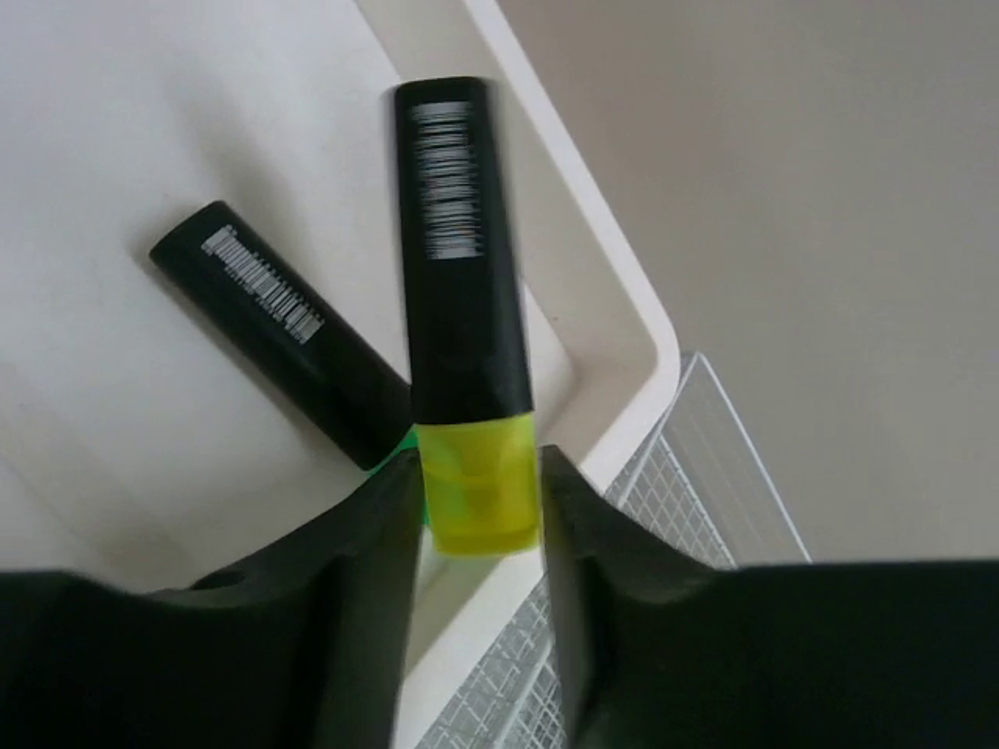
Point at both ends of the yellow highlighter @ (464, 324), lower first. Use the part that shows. (490, 554) and (436, 79)
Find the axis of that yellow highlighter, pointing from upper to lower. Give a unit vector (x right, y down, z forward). x=0.11, y=0.99, z=0.11
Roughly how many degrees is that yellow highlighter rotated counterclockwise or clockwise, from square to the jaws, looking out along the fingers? Counterclockwise by 7 degrees
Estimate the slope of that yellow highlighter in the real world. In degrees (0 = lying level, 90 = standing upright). 13 degrees
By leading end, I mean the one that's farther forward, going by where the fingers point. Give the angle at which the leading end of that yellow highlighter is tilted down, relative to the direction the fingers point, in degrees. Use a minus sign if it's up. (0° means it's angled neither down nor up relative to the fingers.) -47
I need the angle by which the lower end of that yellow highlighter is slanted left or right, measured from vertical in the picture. Right by 7 degrees
